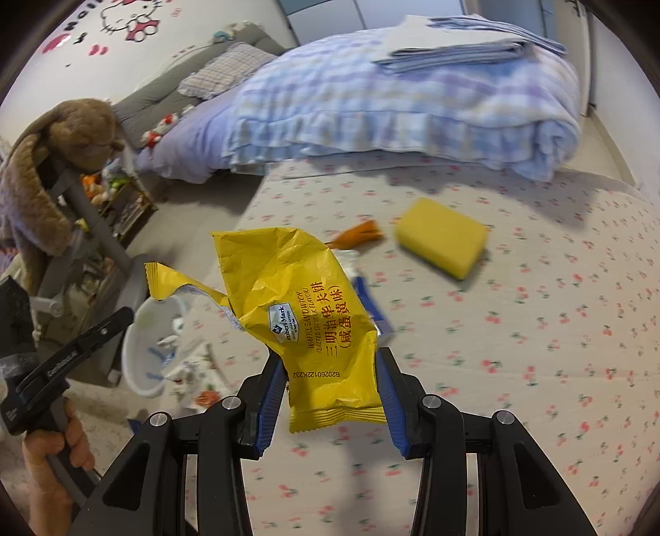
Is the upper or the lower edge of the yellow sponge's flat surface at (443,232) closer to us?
the lower edge
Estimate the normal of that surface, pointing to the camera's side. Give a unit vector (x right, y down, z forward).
[-0.32, -0.50, -0.80]
